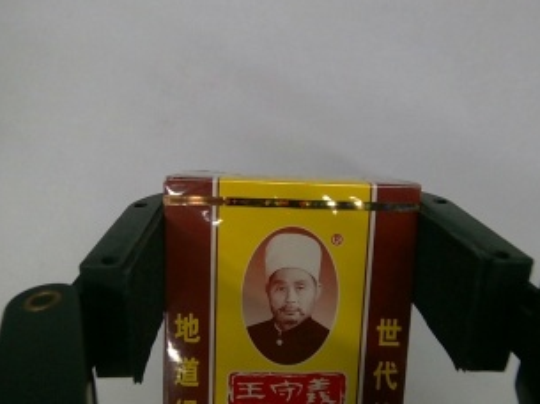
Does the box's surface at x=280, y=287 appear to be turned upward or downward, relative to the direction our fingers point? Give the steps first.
Normal (right, down, forward): x=0.05, y=0.10, z=-0.99
Fingers: x=-0.04, y=-0.33, z=0.94
Result: Up

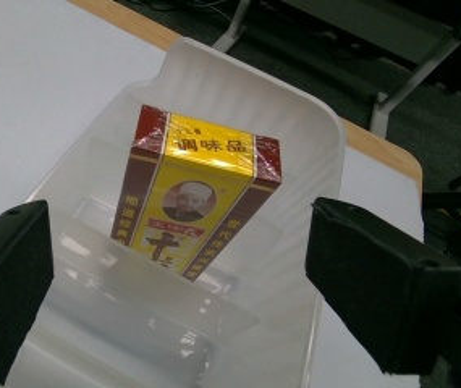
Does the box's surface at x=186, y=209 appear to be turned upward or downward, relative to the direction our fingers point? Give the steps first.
Normal (right, down, forward): x=-0.01, y=0.81, z=-0.58
Fingers: x=-0.22, y=-0.31, z=0.93
Result: Down

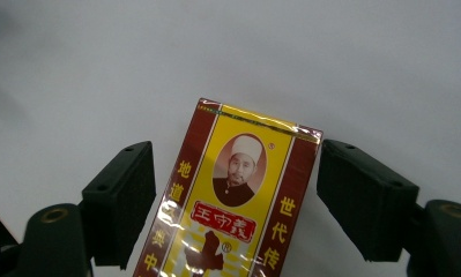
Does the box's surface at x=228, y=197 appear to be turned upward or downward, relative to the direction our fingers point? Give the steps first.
Normal (right, down, forward): x=-0.15, y=-0.18, z=-0.97
Fingers: x=-0.06, y=-0.31, z=0.95
Result: Up

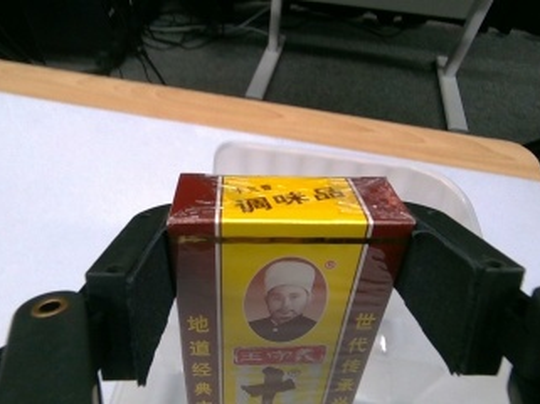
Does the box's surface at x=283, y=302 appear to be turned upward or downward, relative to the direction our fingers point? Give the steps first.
Normal (right, down, forward): x=0.07, y=0.46, z=-0.88
Fingers: x=-0.04, y=-0.31, z=0.95
Result: Down

